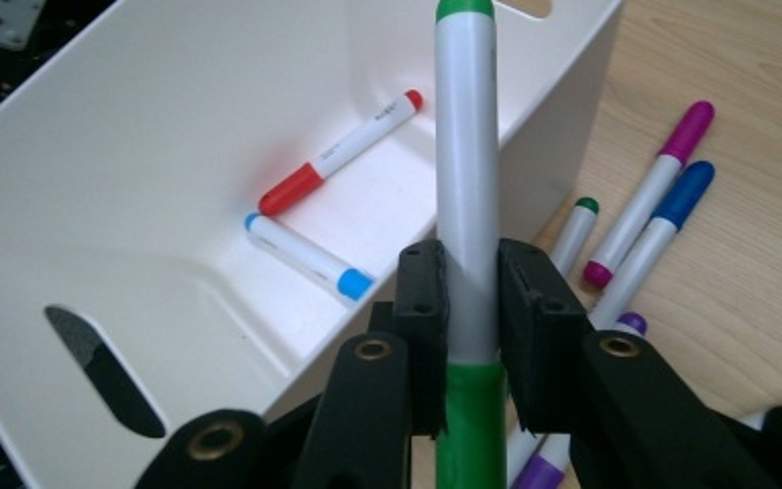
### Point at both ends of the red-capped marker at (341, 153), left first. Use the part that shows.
(261, 212) and (420, 95)

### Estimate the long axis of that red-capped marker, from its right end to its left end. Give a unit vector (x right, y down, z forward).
x=-0.79, y=0.61, z=-0.03

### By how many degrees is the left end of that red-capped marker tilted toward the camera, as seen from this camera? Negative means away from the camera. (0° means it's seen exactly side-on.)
4

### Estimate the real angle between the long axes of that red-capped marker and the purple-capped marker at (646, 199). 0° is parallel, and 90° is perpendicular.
16°

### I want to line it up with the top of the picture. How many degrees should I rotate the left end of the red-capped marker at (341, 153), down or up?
Turn it 36° up

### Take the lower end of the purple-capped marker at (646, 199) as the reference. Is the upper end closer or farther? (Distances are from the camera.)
Farther

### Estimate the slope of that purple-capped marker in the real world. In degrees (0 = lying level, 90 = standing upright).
2°

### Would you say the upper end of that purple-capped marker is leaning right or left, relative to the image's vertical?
Right

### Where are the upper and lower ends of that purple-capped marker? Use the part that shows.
(709, 102) and (590, 284)

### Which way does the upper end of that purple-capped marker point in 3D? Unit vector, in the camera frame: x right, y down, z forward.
x=0.60, y=-0.79, z=0.12

